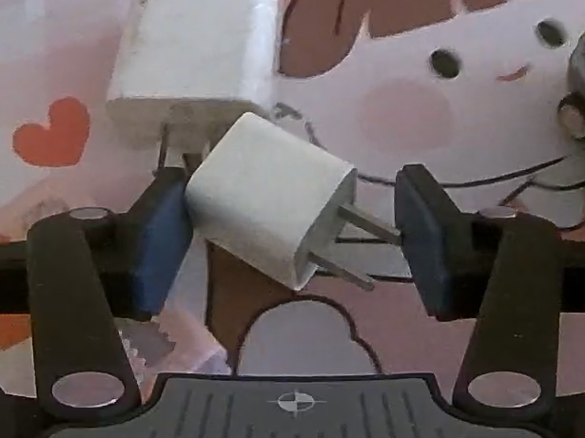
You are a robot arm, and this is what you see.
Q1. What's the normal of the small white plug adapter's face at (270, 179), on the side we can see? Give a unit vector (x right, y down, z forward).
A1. [-0.05, -0.40, -0.91]

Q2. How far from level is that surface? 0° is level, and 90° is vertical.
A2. 1°

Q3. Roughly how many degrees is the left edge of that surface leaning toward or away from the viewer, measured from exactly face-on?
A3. 5° away from the viewer

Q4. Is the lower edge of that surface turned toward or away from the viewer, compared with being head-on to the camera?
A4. toward the viewer

